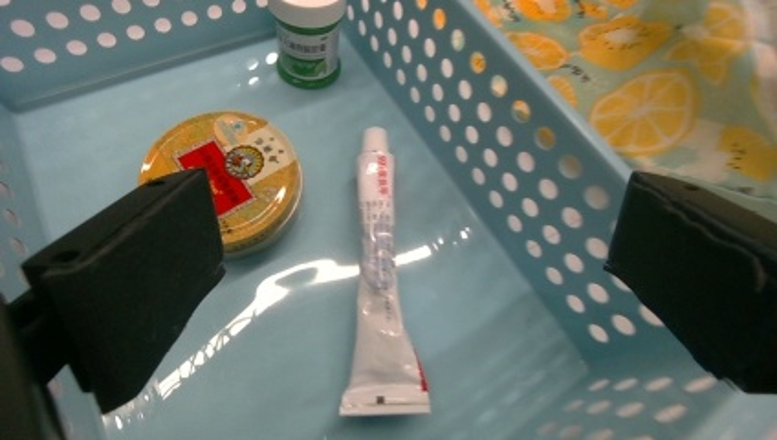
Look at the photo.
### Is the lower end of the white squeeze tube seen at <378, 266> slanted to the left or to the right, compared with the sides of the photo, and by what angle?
Right by 2°

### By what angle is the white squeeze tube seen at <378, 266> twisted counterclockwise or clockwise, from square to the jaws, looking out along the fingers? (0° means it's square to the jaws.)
CCW by 4°

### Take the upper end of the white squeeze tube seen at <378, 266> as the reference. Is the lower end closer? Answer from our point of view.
Yes

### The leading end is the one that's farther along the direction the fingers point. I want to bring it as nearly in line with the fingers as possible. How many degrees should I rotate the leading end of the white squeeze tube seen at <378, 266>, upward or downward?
Turn it down by 50°

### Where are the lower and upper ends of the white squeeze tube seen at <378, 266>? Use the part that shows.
<384, 415> and <372, 127>

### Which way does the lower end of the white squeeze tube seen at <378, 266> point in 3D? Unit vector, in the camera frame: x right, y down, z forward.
[0.05, 0.92, -0.38]

